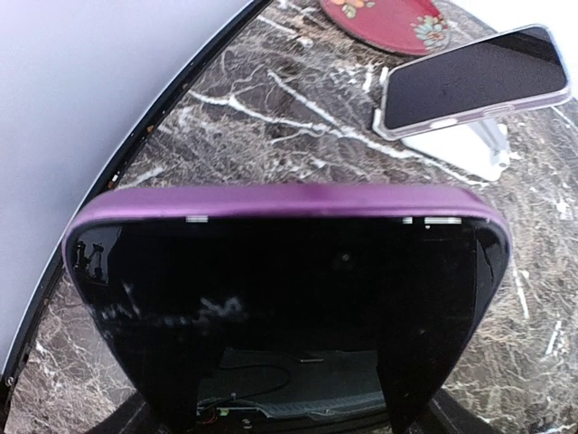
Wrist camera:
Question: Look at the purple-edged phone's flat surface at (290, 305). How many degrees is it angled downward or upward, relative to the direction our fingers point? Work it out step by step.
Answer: Normal (right, down, forward): [0.01, 0.48, -0.88]
Fingers: [-0.02, -0.40, 0.92]
Result: 5 deg down

